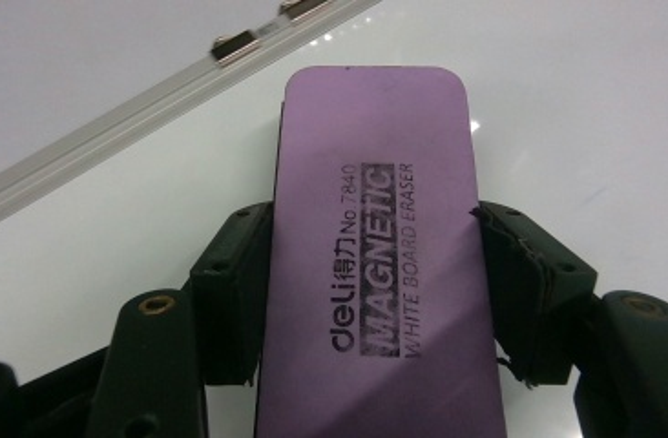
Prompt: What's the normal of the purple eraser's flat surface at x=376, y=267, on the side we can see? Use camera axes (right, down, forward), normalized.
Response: [-0.03, -0.36, -0.93]

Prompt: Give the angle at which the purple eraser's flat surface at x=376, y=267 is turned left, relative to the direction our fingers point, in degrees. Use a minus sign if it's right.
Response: 2

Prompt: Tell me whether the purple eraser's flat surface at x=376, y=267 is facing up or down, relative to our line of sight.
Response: Up.

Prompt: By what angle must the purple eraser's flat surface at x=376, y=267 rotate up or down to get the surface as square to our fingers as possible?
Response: Turn it 38 degrees down.

